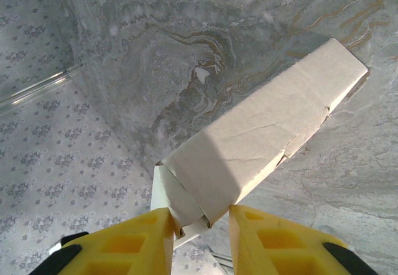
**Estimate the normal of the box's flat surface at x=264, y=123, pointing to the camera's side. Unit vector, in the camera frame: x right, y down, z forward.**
[0.15, -0.41, -0.90]

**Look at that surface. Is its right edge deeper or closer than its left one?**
deeper

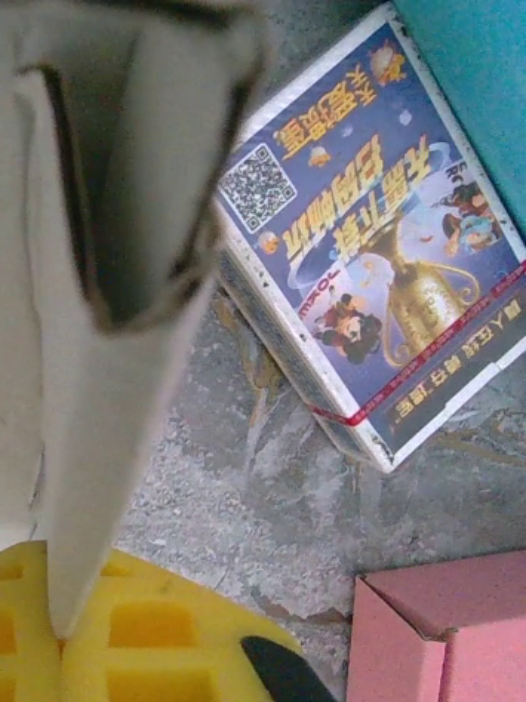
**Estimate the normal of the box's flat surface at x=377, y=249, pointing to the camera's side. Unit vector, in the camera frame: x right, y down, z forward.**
[0.51, 0.15, -0.85]

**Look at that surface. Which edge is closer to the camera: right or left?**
left

